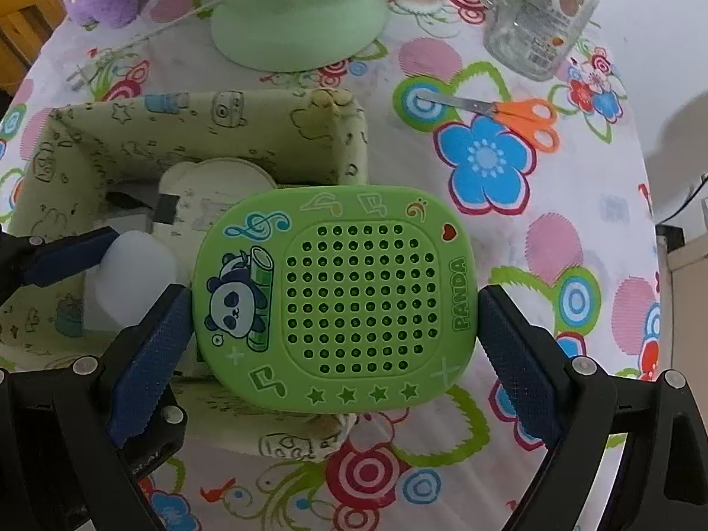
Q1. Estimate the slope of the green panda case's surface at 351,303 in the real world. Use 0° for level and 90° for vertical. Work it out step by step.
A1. Normal (right, down, forward): x=0.05, y=-0.09, z=-0.99
Up: x=0.02, y=-0.20, z=-0.98
Result: 6 degrees

